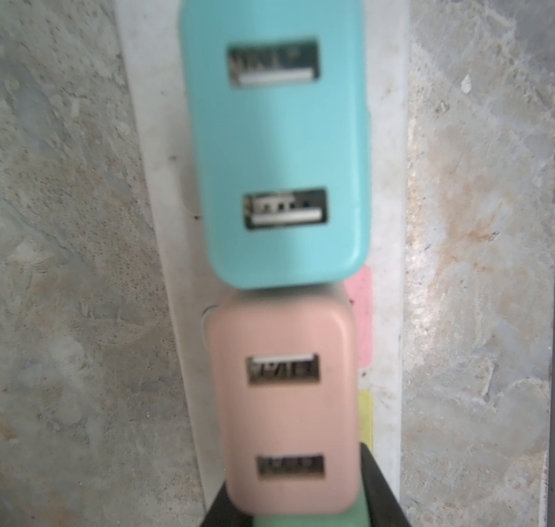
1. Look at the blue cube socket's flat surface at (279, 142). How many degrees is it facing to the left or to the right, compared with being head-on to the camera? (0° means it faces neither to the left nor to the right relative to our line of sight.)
to the left by 2°
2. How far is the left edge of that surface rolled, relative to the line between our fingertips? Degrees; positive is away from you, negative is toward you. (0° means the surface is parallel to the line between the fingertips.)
-1
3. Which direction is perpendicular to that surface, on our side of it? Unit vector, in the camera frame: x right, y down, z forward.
x=-0.04, y=0.16, z=-0.99
